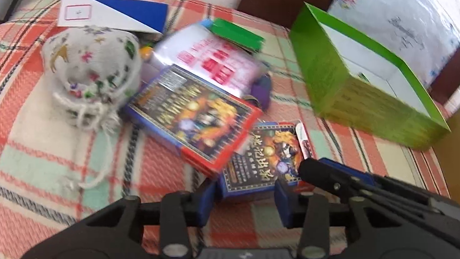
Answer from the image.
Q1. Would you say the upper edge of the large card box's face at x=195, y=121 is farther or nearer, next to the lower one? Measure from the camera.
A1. Farther

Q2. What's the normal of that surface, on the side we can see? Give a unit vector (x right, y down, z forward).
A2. x=0.09, y=-0.56, z=-0.83

